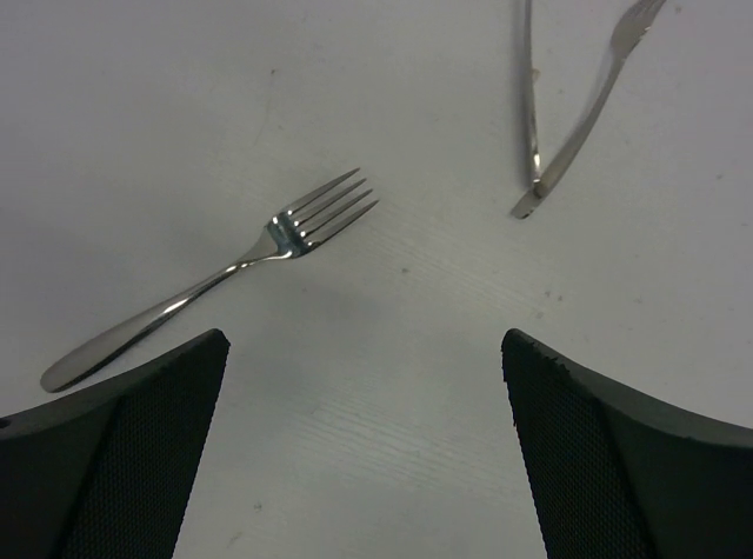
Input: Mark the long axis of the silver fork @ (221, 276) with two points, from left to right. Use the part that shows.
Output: (42, 386) and (369, 185)
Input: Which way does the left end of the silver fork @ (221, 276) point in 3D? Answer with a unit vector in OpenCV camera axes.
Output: x=-0.84, y=0.53, z=-0.08
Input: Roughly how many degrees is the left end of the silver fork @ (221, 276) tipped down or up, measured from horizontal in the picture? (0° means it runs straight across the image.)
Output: 32° down.
